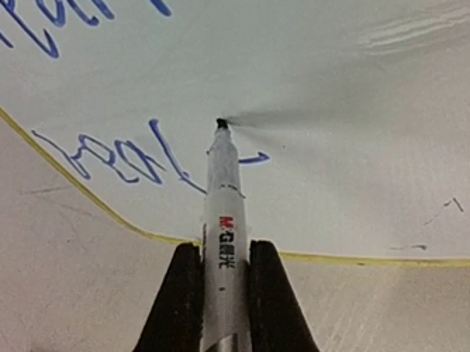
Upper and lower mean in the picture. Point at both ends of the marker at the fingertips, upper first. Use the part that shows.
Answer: (224, 120) and (226, 351)
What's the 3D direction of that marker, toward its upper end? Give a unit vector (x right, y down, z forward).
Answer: [-0.02, -0.61, 0.79]
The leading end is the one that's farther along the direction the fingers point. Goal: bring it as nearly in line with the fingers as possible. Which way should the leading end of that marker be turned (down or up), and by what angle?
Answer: turn it up by 7 degrees
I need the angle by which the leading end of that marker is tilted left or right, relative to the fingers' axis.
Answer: left by 1 degree
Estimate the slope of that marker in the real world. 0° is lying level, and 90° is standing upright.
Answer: 31 degrees
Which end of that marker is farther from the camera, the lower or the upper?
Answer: upper
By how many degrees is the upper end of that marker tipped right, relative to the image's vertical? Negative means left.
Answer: -1
